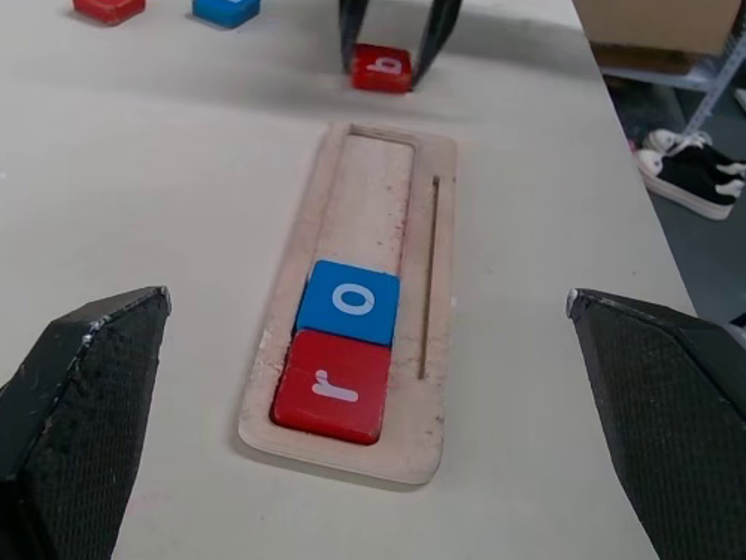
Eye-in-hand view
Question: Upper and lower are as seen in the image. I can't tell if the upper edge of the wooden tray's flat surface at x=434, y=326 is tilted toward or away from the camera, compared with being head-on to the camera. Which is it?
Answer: away from the camera

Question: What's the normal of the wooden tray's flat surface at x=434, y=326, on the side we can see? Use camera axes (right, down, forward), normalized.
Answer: [0.18, -0.66, -0.73]

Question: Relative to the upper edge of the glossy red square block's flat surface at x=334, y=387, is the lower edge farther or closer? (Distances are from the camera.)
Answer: closer

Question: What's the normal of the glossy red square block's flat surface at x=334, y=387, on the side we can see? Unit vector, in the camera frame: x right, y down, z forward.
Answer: [0.18, -0.63, -0.75]

